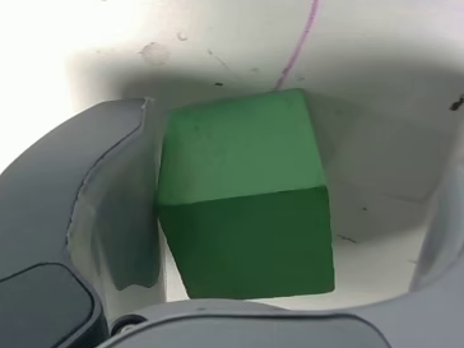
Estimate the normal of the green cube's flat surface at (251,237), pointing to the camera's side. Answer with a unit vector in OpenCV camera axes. x=0.03, y=0.60, z=-0.80
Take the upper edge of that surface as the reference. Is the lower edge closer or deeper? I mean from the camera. deeper
